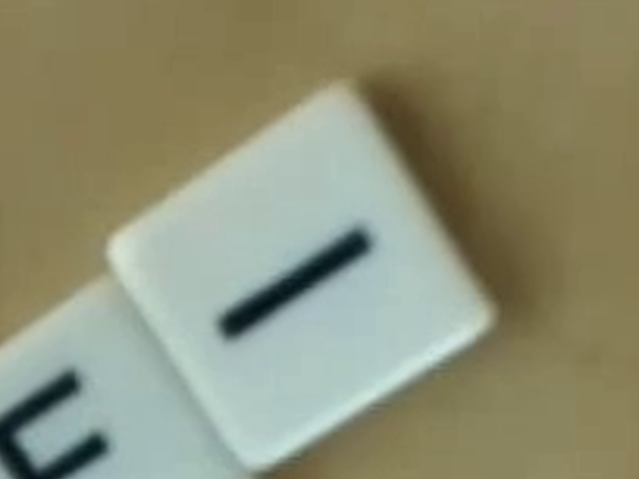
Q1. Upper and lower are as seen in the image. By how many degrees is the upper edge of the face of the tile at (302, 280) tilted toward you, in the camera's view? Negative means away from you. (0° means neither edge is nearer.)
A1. 7

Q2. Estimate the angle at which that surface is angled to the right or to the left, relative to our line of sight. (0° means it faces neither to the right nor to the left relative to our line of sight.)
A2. To the left by 2 degrees.

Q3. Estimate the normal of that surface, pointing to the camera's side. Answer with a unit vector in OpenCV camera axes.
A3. (-0.03, 0.11, -0.99)

